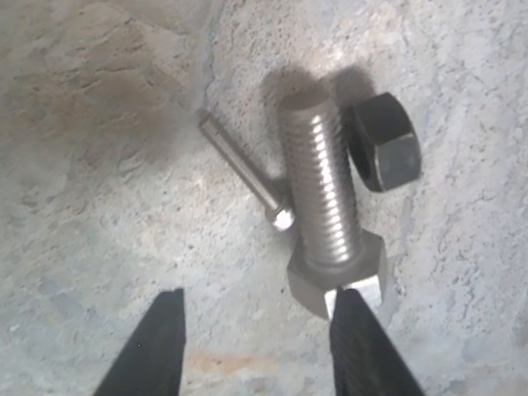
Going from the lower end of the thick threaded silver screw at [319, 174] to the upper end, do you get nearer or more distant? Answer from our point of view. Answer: Nearer.
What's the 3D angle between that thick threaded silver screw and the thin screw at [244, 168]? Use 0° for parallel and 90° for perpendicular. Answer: 26 degrees.
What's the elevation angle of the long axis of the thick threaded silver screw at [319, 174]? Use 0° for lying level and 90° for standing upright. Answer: 6 degrees.
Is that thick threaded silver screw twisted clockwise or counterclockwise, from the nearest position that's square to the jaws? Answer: Counterclockwise.
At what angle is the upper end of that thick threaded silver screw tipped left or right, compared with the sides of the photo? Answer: 11 degrees left.
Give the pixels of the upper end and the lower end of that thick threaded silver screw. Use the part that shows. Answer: [303, 89] and [336, 268]
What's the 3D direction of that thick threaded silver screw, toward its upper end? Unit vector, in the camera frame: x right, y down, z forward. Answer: x=-0.21, y=-0.85, z=-0.49
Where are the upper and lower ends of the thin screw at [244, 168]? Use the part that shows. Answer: [198, 114] and [292, 224]
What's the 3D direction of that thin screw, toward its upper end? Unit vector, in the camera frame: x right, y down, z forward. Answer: x=-0.61, y=-0.63, z=-0.48
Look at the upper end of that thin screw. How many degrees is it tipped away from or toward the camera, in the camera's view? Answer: 26 degrees toward.
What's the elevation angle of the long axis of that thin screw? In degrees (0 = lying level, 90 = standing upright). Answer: 5 degrees.
